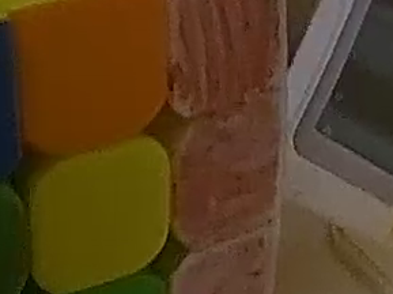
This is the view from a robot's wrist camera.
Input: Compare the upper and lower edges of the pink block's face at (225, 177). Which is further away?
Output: lower
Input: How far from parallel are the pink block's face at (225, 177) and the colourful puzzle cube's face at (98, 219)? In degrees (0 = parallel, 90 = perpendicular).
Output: 1 degree
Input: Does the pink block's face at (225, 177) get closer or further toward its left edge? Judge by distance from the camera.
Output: closer
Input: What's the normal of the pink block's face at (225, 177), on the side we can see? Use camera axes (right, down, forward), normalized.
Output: x=0.51, y=0.38, z=-0.77
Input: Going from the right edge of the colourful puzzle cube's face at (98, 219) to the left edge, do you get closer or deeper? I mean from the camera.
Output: closer
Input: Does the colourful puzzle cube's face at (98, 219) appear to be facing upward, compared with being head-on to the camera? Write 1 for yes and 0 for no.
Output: 0
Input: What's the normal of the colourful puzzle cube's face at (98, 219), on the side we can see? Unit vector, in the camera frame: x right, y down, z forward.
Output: x=0.52, y=0.37, z=-0.77
